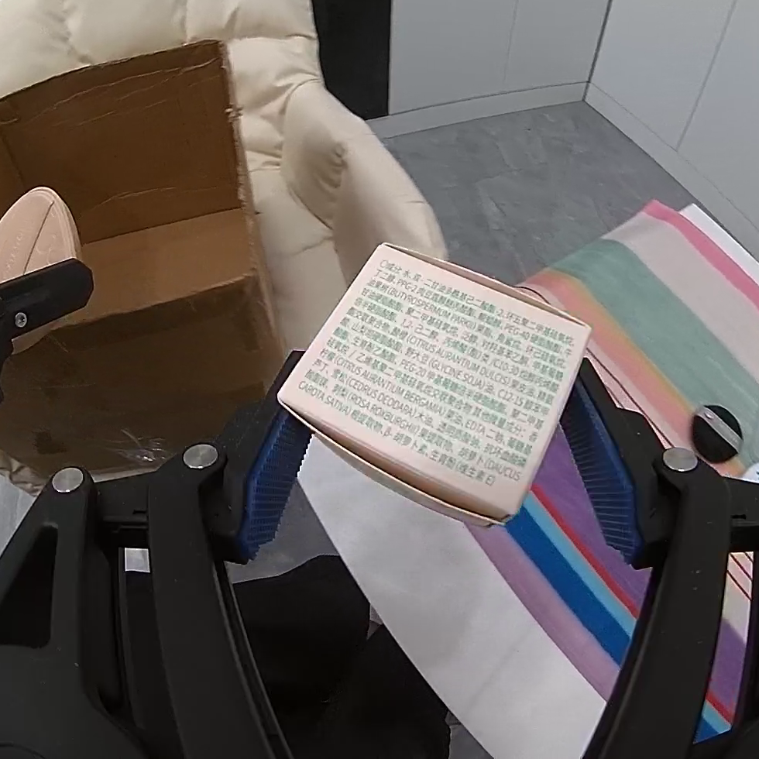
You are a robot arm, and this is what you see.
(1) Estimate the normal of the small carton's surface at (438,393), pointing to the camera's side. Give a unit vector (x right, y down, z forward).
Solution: (-0.15, -0.34, -0.93)
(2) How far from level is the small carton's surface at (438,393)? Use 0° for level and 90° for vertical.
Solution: 9 degrees
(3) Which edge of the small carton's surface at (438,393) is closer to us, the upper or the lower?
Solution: lower
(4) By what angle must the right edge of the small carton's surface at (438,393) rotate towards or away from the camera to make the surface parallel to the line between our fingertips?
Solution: turn it 3 degrees away from the camera
